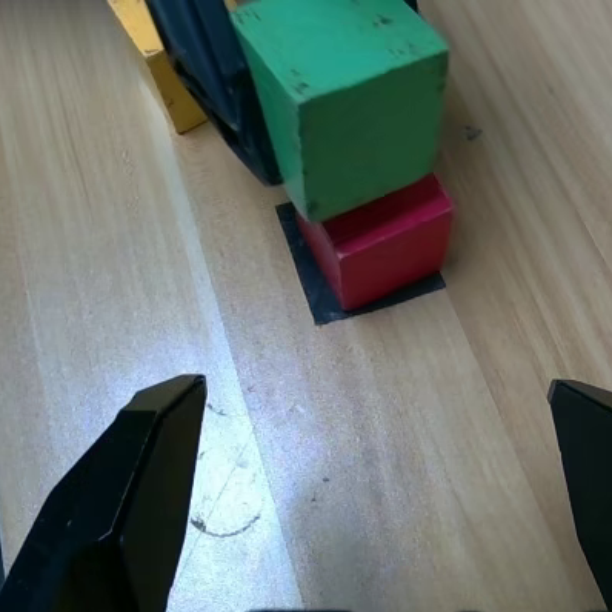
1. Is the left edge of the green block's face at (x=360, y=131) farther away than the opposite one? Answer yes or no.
No.
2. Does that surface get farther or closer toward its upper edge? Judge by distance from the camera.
Closer.
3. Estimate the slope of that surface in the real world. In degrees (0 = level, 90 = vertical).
82°.
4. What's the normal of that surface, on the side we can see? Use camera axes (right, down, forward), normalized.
x=0.41, y=0.73, z=-0.55
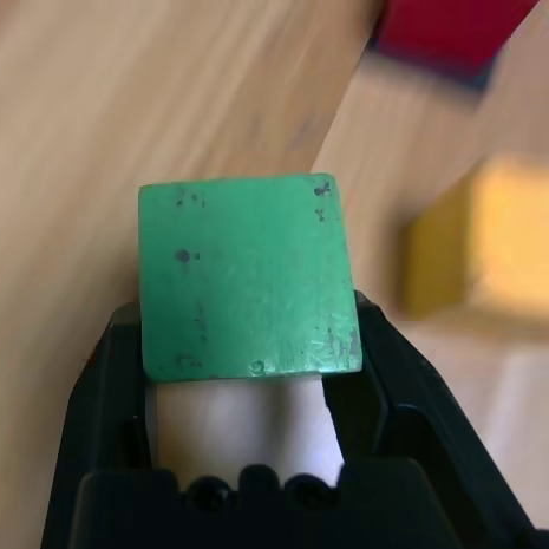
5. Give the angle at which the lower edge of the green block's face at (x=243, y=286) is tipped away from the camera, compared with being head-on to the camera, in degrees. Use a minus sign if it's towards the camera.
-13
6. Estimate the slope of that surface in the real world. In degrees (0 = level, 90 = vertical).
4°.
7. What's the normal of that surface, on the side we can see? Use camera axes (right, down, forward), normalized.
x=0.16, y=-0.25, z=-0.96
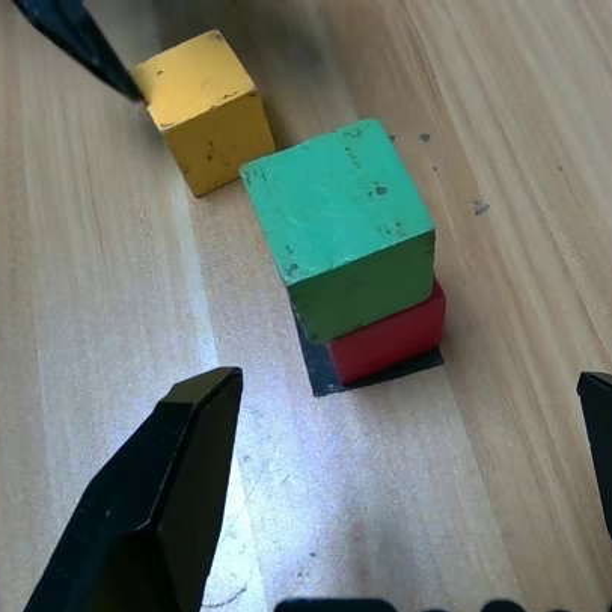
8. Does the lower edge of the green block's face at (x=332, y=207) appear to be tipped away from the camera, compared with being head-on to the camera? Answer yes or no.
No.
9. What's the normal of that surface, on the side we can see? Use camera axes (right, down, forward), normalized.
x=-0.17, y=-0.47, z=-0.87
